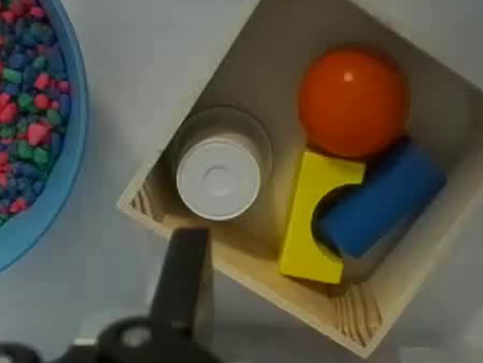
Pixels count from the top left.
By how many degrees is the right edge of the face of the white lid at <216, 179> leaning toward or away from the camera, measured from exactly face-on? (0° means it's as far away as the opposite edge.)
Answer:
0 degrees
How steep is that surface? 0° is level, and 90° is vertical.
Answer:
3 degrees
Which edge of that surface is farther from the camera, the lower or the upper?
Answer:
lower
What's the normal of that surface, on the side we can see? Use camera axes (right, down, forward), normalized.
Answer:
x=0.03, y=0.29, z=-0.96
